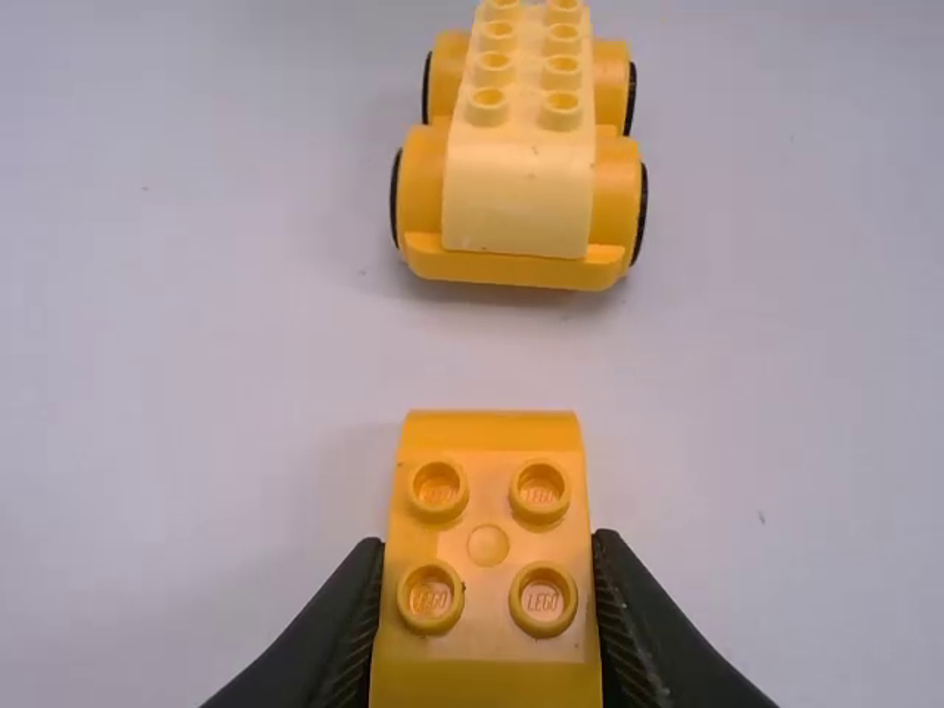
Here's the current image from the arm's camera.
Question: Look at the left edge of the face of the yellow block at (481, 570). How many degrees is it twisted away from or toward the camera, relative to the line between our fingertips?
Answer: Away by 1°.

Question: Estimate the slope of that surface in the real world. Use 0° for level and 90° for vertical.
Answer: 3°.

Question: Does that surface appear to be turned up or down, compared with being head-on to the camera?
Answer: Up.

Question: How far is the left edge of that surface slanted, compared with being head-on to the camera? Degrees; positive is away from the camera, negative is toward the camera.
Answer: 1

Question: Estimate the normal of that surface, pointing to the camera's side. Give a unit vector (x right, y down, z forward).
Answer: [-0.04, -0.55, -0.84]

